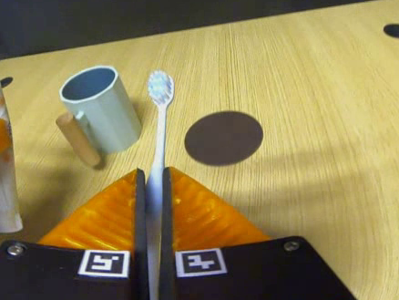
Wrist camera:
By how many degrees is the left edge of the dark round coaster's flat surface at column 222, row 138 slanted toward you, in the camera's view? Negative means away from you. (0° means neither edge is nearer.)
-10
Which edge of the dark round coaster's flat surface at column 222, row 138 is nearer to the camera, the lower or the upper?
lower
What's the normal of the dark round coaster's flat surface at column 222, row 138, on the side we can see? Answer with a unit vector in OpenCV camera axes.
[-0.19, -0.59, -0.78]
